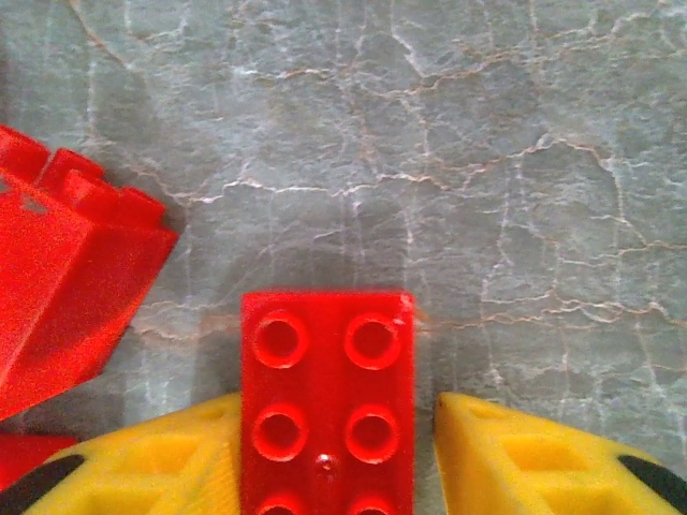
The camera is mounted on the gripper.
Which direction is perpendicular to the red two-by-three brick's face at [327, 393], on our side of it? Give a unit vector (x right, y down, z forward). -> [-0.03, 0.01, -1.00]
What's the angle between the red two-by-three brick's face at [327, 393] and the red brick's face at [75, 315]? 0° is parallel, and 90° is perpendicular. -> 88°
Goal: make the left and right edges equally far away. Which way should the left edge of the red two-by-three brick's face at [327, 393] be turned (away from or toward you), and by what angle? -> Turn it toward me by 4°
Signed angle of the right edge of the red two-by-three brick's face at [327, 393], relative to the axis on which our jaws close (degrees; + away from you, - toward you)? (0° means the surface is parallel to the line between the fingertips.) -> -1
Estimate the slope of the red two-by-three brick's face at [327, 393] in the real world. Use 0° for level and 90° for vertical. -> 1°
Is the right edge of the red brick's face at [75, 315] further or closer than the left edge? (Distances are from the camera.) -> Further
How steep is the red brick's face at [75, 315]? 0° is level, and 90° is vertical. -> 89°
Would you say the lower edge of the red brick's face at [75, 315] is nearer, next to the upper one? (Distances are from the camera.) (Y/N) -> N
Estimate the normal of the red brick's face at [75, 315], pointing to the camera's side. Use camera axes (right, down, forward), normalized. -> [0.86, 0.51, -0.05]
